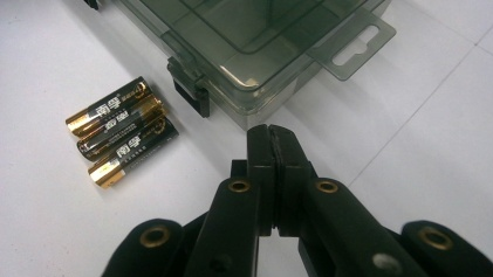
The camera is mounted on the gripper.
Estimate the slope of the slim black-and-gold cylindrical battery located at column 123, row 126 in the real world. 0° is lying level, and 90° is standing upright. 0 degrees
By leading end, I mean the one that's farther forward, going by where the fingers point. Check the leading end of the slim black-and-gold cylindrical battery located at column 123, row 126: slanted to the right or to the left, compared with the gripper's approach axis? right
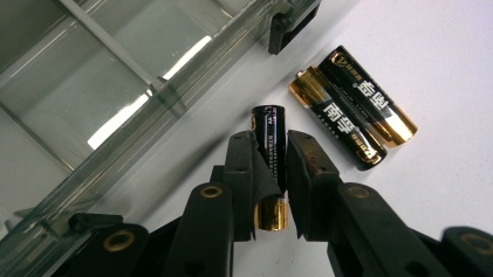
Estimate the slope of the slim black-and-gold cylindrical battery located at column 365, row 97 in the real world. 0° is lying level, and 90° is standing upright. 0 degrees
